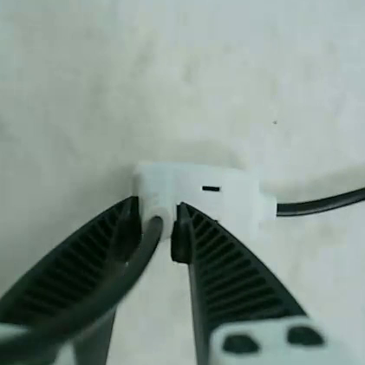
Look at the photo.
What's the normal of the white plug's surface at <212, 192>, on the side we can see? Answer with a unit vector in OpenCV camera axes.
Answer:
[0.18, 0.02, -0.98]
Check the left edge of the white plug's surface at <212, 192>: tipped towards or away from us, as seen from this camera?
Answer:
towards us
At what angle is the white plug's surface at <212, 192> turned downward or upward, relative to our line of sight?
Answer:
downward by 3 degrees
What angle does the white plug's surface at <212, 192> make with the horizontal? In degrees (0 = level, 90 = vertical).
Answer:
11 degrees
